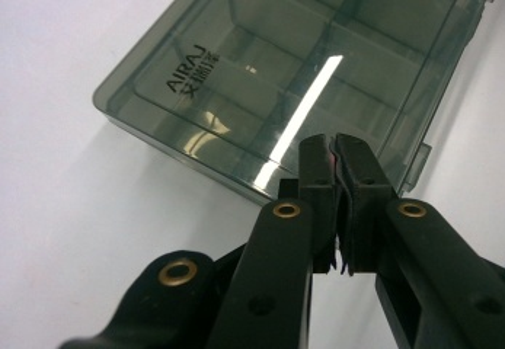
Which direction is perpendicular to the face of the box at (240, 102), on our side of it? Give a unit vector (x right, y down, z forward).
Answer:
x=-0.03, y=-0.34, z=-0.94
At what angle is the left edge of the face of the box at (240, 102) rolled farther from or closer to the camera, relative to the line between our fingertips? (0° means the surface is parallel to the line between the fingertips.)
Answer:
8° closer to the camera
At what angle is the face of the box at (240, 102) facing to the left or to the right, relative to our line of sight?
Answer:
3° to the left
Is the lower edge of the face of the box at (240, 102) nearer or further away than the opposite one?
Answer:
nearer
